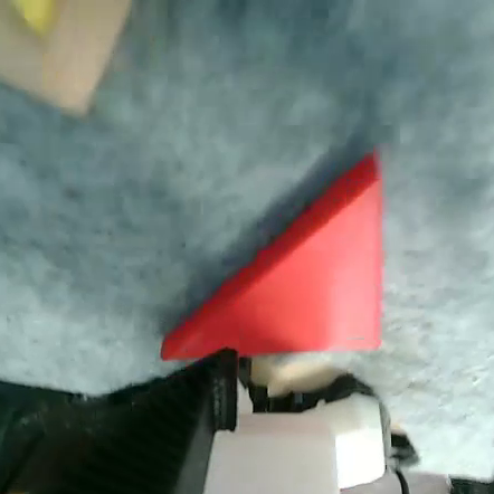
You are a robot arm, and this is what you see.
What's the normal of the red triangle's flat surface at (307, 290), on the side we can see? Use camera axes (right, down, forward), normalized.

[-0.02, 0.75, -0.66]

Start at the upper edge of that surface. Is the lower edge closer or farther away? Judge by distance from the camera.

farther away

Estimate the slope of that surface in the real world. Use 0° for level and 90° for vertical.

3°

